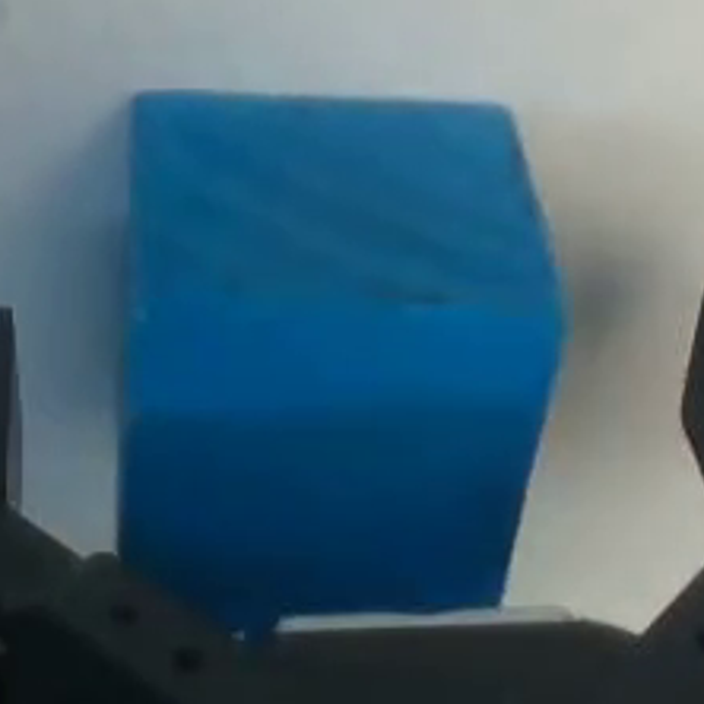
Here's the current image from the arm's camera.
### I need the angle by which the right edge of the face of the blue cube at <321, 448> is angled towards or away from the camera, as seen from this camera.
5 deg away from the camera

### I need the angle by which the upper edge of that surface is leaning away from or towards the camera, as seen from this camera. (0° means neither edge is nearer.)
33 deg towards the camera

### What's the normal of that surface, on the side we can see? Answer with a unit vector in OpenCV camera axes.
(0.09, 0.51, -0.86)

